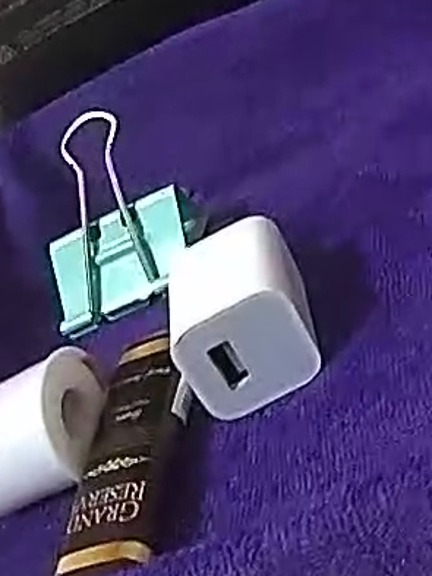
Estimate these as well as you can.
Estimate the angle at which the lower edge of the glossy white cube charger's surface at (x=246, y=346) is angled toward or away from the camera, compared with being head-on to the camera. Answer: 36° away.
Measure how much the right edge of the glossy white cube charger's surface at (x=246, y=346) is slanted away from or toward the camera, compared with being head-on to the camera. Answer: 6° away.
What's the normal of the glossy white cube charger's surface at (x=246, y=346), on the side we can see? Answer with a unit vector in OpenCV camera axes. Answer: x=0.05, y=0.53, z=-0.84
